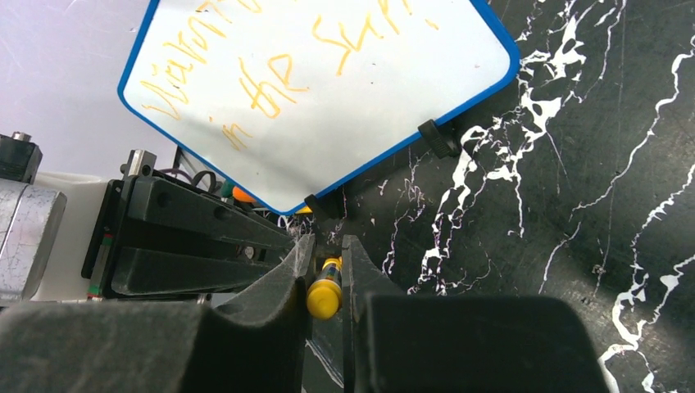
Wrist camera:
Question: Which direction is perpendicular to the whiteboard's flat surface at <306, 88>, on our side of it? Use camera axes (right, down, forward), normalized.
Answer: x=-0.25, y=0.74, z=-0.63

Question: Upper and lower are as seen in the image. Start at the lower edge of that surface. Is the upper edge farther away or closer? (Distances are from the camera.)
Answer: Closer.

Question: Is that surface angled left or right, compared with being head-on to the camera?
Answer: Left.

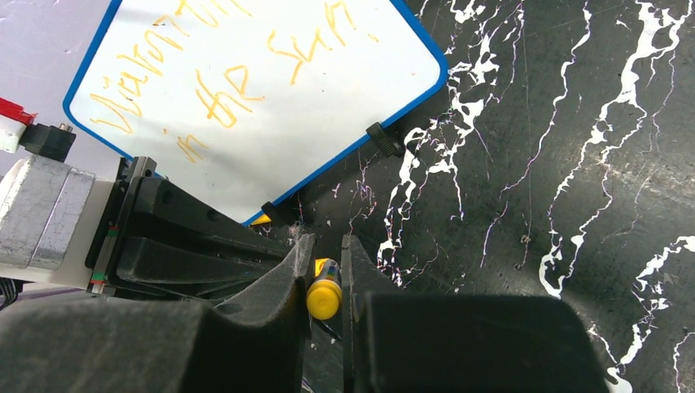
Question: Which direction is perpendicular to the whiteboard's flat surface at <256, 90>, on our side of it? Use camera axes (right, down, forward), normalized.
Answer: x=-0.11, y=0.70, z=-0.71

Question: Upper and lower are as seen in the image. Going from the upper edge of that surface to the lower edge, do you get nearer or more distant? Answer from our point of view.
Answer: More distant.

